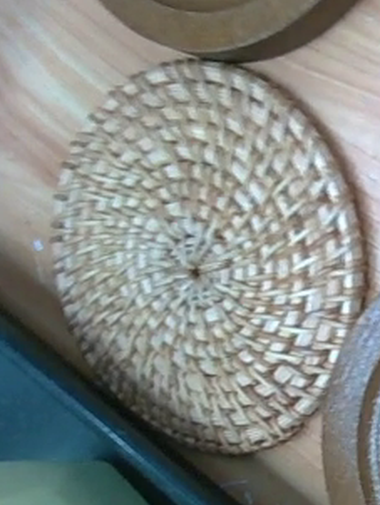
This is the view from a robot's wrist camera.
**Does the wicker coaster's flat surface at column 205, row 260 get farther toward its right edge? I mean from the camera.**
No.

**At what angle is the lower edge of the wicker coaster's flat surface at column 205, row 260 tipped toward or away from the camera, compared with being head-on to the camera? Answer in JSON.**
{"direction": "away", "degrees": 3}

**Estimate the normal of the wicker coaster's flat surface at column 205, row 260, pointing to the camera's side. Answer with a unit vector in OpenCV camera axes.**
(-0.71, 0.03, -0.70)

